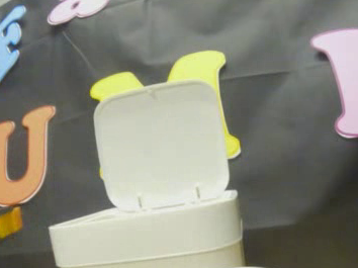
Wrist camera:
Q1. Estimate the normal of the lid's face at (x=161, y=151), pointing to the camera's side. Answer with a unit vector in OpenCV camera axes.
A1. [-0.18, -0.10, -0.98]

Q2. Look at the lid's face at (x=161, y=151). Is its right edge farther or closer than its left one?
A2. closer

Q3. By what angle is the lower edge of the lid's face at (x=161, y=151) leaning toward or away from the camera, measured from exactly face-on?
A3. 3° toward

